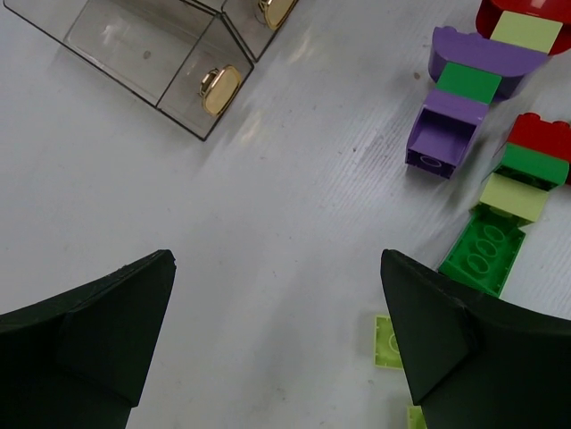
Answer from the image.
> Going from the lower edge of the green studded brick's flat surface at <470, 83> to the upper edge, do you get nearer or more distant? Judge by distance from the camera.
more distant
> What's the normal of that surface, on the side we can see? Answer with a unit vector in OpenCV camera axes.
x=-0.27, y=-0.22, z=-0.94
